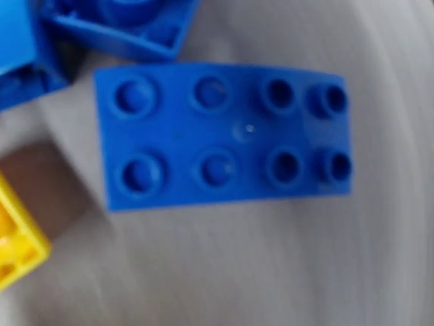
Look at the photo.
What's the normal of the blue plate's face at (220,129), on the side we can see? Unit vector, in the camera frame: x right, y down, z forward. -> (0.26, 0.10, -0.96)
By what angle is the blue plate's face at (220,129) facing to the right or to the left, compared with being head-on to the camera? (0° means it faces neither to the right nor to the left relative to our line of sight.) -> To the right by 16 degrees.
